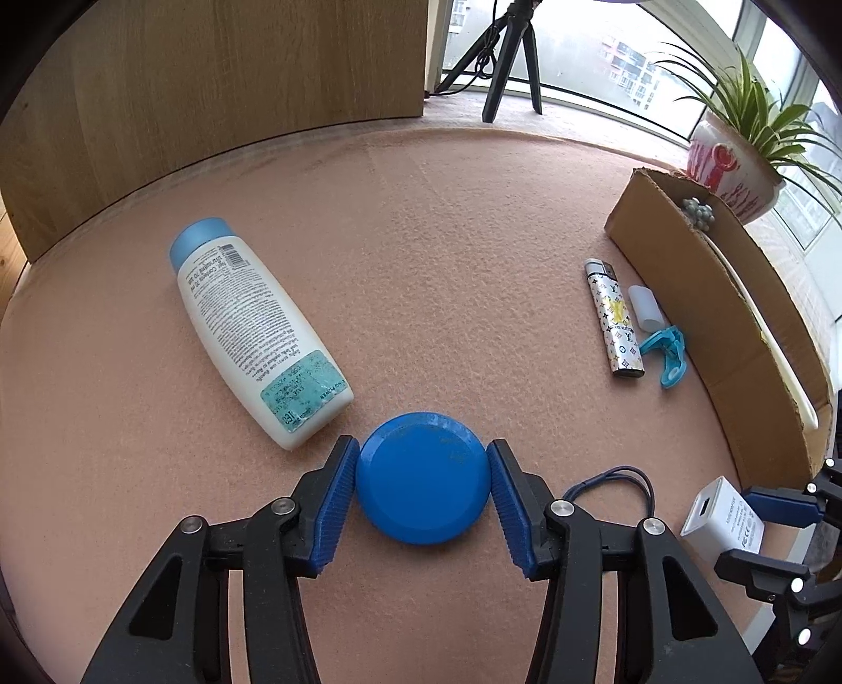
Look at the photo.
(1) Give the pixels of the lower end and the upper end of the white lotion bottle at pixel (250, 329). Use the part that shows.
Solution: (321, 428) and (191, 224)
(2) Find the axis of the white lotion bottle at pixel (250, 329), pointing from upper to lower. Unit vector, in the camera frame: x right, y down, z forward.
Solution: (0.67, 0.70, -0.25)
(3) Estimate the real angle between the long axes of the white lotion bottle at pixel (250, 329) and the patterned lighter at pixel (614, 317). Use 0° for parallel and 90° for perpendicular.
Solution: 47°.
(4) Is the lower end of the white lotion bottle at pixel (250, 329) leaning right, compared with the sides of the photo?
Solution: Yes.
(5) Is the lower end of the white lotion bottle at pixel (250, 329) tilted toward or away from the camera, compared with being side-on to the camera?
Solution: Toward.
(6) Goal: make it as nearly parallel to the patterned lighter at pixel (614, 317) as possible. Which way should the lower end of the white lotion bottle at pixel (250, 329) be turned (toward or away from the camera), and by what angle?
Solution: Turn it away from the camera by 13°.
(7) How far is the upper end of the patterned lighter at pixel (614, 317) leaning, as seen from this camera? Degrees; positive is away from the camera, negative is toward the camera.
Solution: 33
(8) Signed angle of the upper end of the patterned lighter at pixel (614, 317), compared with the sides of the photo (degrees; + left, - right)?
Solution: 15
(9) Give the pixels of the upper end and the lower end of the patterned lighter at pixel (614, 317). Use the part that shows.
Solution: (595, 256) and (629, 379)
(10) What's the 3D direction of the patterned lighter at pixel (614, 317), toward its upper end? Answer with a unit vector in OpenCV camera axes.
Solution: (0.07, -0.86, 0.50)
